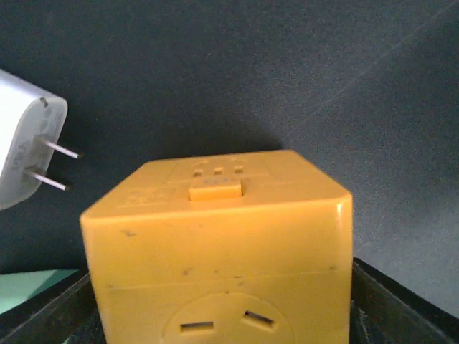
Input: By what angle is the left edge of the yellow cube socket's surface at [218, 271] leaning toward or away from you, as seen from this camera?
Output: 2 degrees away from me
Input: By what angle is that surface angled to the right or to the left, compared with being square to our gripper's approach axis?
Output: 1 degree to the right
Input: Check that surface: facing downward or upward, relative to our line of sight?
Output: downward
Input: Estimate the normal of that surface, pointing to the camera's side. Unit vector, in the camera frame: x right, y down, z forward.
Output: (0.00, 0.21, -0.98)
